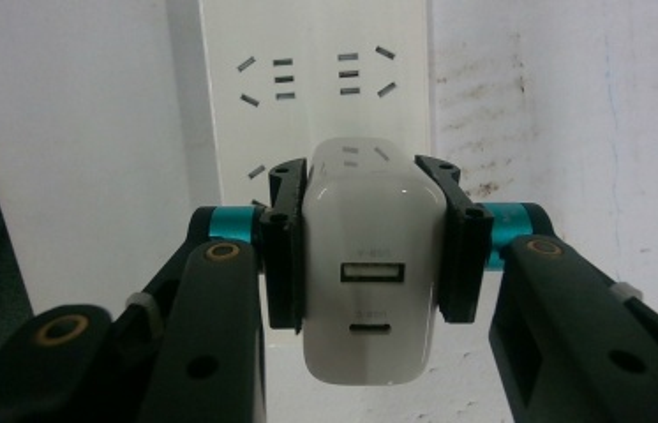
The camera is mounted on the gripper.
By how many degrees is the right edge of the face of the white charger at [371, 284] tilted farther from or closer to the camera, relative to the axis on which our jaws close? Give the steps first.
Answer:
Normal (right, down, forward): (-0.01, 0.30, -0.95)
Line between the fingertips: (1.00, 0.01, 0.01)
Result: closer by 1 degree
